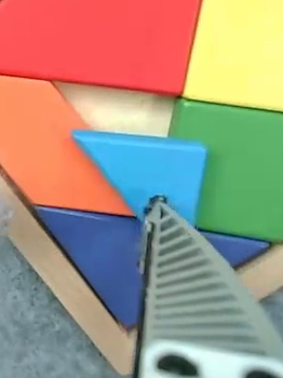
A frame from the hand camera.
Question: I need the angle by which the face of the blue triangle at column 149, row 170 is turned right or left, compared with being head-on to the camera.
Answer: Right by 9 degrees

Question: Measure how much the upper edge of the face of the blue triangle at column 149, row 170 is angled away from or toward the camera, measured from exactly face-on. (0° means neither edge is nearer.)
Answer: Toward by 17 degrees

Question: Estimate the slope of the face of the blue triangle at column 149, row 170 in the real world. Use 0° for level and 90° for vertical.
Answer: 3 degrees

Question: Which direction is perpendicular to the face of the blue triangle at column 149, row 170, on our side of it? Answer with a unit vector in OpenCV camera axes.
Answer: (0.13, 0.33, -0.94)

